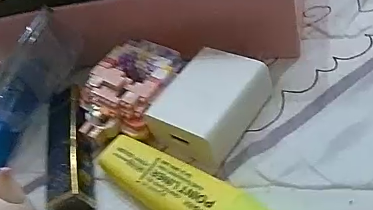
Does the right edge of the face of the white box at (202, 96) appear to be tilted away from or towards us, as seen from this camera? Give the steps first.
Normal (right, down, forward): x=-0.29, y=-0.68, z=-0.68
Result: towards us
